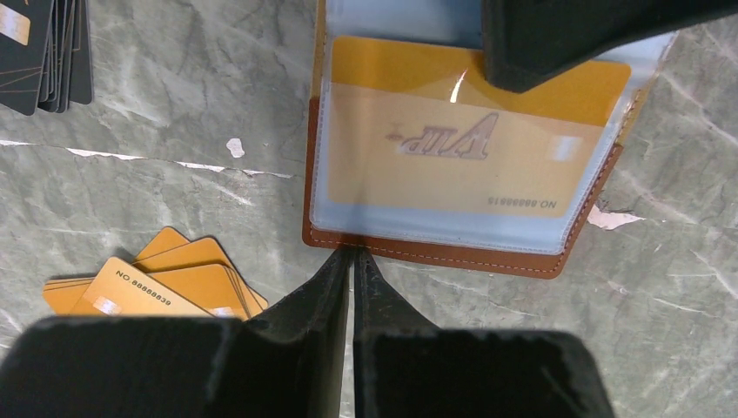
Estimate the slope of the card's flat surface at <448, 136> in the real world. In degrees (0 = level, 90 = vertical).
1 degree.

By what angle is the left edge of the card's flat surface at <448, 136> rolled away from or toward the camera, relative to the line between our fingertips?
Away from the camera by 1 degree.

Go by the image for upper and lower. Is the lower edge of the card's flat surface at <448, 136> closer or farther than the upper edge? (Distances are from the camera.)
Farther.

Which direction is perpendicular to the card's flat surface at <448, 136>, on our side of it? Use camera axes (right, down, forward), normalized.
(-0.03, 0.45, -0.89)

